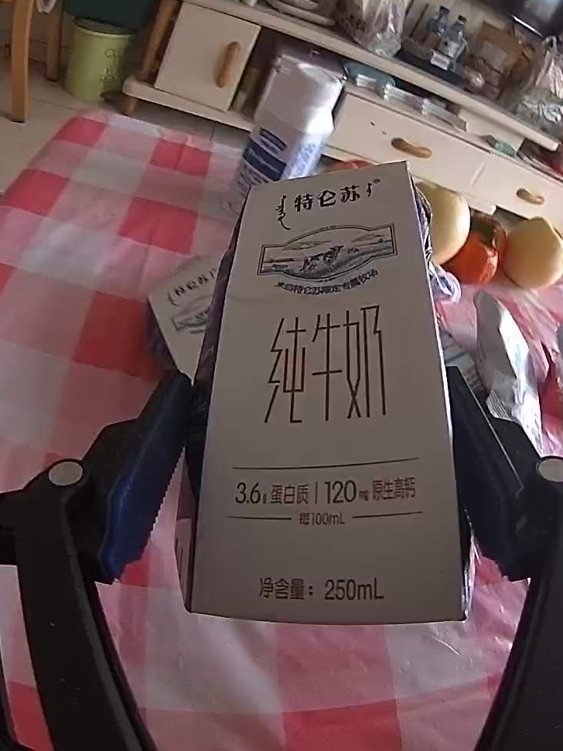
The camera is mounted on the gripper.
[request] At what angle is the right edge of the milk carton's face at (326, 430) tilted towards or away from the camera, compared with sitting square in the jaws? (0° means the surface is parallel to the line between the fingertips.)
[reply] towards by 17 degrees
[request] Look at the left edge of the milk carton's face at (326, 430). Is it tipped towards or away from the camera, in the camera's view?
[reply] away
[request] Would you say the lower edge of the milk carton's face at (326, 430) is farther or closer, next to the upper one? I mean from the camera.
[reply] closer
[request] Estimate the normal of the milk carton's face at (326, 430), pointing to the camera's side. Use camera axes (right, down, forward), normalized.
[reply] x=-0.33, y=-0.47, z=-0.82
